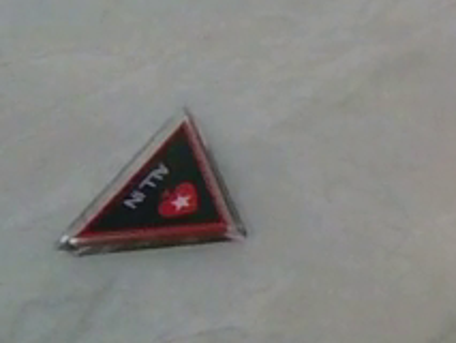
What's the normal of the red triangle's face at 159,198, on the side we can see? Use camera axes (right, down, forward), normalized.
x=-0.44, y=-0.52, z=-0.73
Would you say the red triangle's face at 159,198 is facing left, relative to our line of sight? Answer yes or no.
yes
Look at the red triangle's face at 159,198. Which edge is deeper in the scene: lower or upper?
the upper edge
